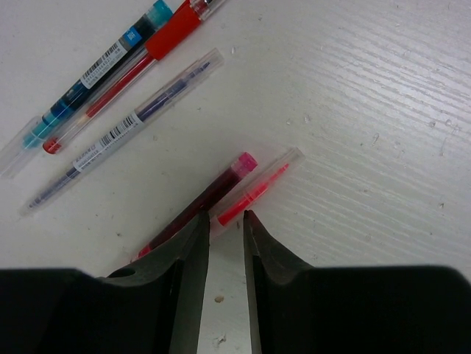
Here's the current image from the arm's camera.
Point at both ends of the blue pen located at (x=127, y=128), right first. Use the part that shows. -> (x=219, y=52) and (x=23, y=215)
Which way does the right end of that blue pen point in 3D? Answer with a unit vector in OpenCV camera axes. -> x=0.80, y=-0.54, z=-0.25
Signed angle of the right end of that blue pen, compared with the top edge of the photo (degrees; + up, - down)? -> 40
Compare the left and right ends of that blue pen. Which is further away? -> Left.
